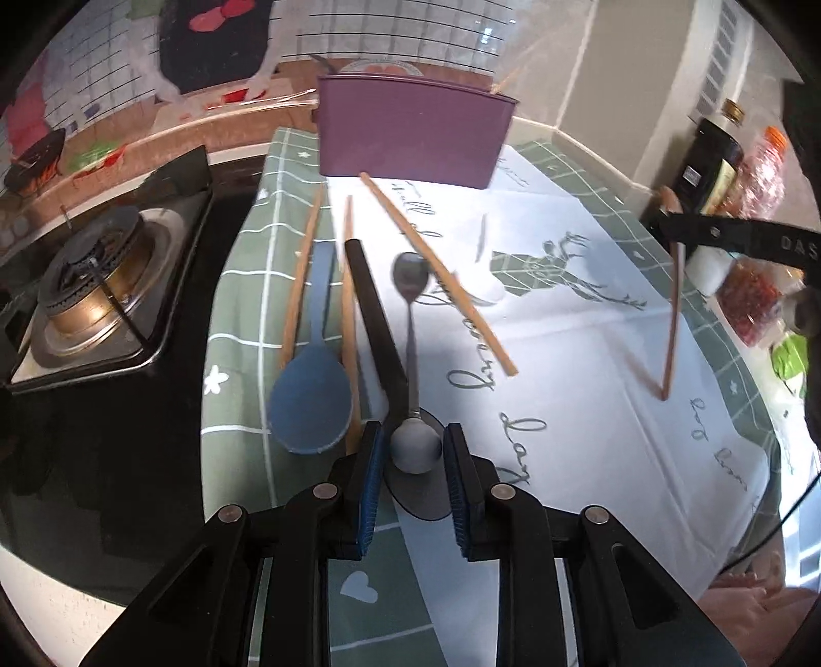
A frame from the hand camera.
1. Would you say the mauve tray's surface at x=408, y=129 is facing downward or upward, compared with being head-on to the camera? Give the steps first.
Normal (right, down, forward): (0.09, 0.79, -0.61)
Result: down
